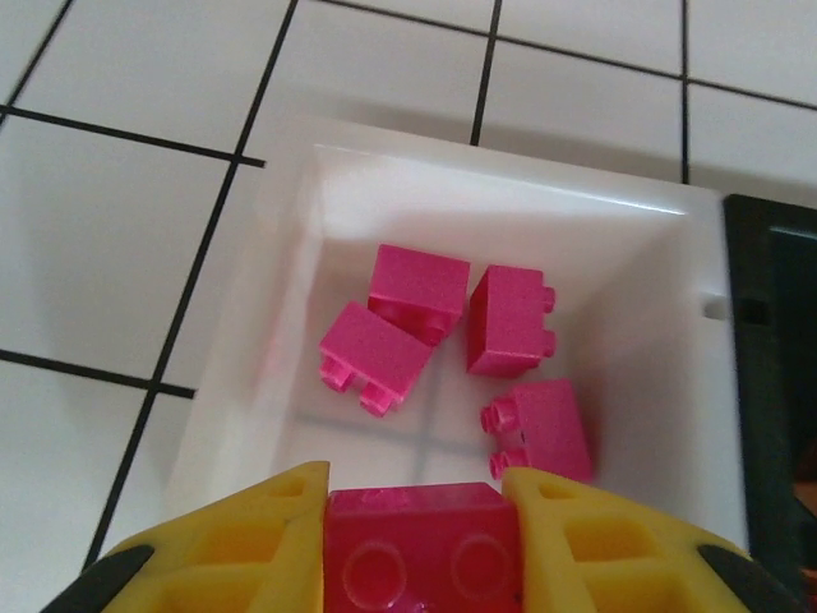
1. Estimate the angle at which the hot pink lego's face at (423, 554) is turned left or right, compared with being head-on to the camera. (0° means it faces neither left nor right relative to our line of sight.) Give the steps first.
Normal (right, down, forward): (0.09, -0.15, -0.98)
Result: Right by 7°.
